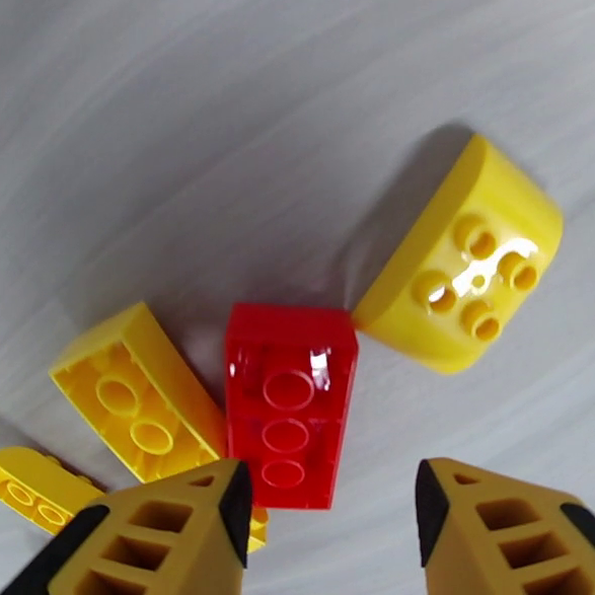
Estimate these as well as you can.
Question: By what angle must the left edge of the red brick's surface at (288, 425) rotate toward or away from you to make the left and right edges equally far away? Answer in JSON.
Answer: {"turn": "none", "degrees": 0}

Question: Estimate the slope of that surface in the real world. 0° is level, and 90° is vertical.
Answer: 2°

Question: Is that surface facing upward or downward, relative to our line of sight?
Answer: down

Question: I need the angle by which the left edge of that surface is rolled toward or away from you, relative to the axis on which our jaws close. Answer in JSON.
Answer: {"direction": "toward", "degrees": 3}

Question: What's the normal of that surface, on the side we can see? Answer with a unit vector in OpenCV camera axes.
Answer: (0.01, 0.38, -0.92)

